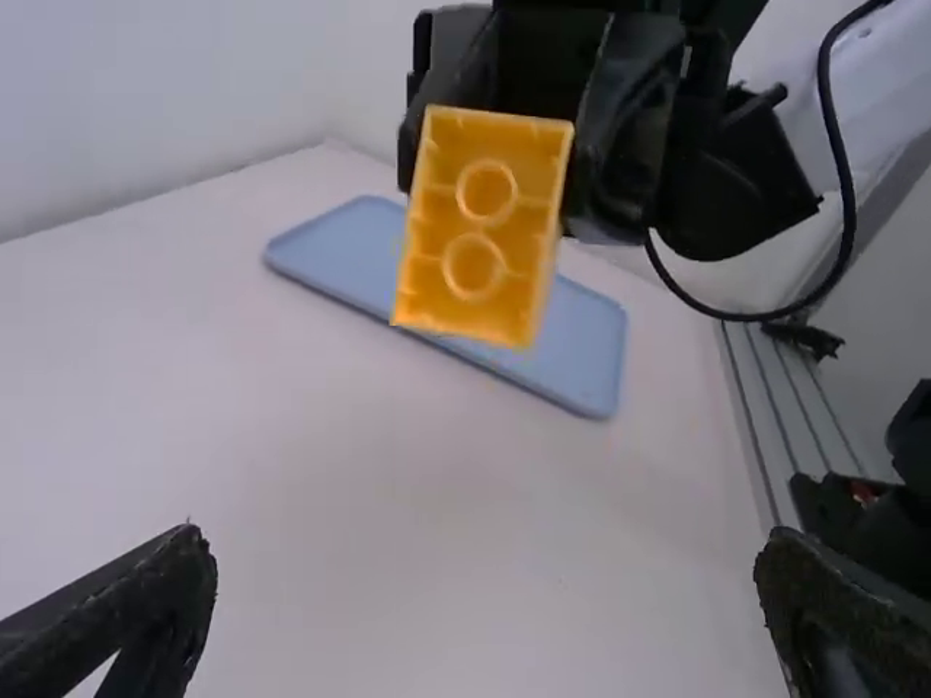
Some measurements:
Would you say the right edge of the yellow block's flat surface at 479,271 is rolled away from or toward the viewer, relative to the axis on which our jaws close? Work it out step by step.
Normal (right, down, forward): [-0.26, 0.14, -0.96]
Line between the fingertips: [1.00, -0.01, -0.03]
Result: Toward.
